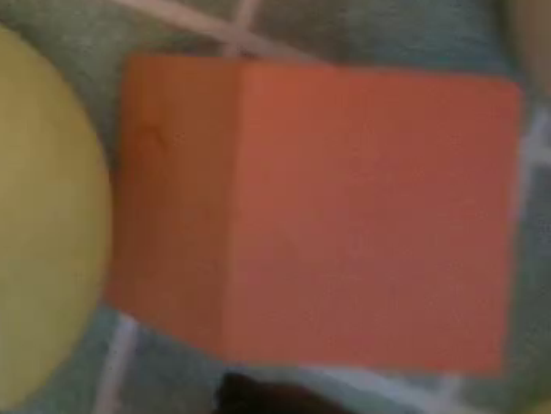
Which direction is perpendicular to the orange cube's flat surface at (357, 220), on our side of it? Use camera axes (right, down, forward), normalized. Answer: (0.49, 0.06, -0.87)
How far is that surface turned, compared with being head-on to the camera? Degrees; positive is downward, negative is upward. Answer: 5
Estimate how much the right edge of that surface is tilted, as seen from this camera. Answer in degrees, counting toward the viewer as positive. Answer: -32
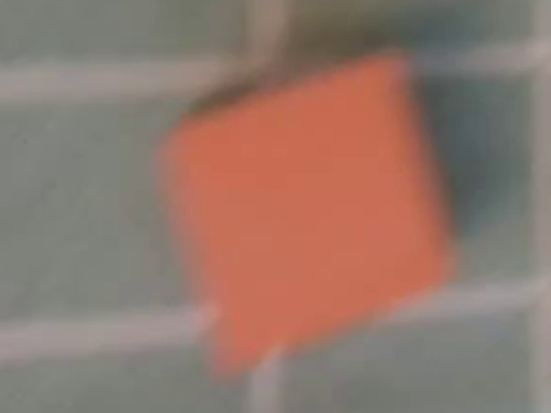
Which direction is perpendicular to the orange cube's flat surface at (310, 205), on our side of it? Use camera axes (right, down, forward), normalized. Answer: (0.00, 0.14, -0.99)
